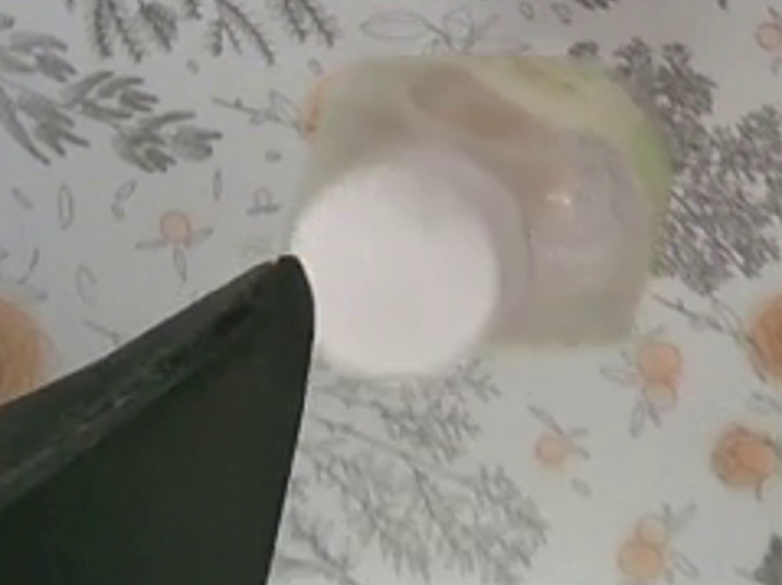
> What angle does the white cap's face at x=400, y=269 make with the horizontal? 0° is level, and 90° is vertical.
2°
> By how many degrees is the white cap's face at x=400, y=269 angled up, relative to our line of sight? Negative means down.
-7
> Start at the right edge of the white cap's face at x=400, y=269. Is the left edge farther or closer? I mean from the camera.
Farther
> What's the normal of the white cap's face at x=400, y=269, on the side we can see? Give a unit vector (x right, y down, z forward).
x=-0.22, y=0.14, z=-0.96
